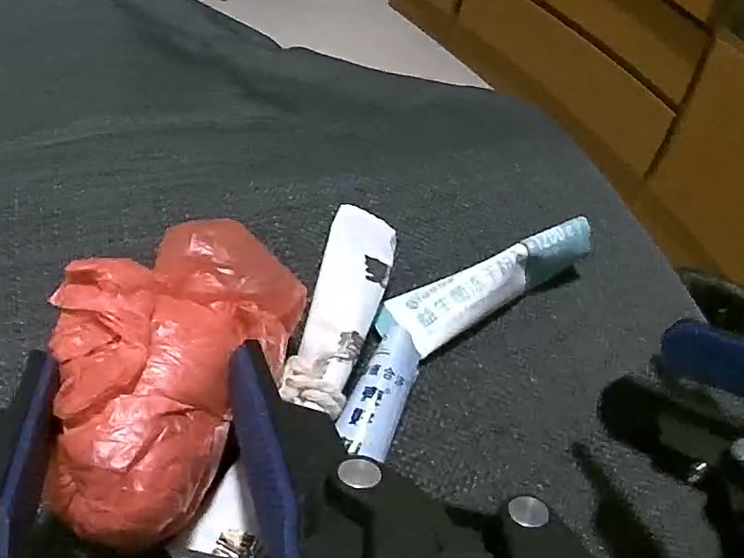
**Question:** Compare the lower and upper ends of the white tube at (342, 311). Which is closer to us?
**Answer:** The lower end

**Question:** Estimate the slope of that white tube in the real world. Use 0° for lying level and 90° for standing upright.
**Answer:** 0 degrees

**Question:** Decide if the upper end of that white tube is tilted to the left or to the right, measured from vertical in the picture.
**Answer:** To the right

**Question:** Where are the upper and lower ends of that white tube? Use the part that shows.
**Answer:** (373, 212) and (306, 408)

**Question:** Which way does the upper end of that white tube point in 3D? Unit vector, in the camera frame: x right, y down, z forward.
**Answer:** [0.21, -0.70, 0.68]

